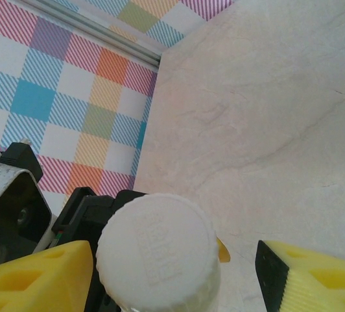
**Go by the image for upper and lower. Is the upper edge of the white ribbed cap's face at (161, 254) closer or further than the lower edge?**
Further

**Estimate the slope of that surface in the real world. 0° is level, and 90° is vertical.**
49 degrees

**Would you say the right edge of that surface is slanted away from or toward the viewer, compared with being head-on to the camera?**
Toward

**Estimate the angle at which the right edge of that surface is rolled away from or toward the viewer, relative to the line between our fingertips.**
Toward by 7 degrees

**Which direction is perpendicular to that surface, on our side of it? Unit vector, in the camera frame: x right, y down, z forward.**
(-0.12, -0.66, -0.74)

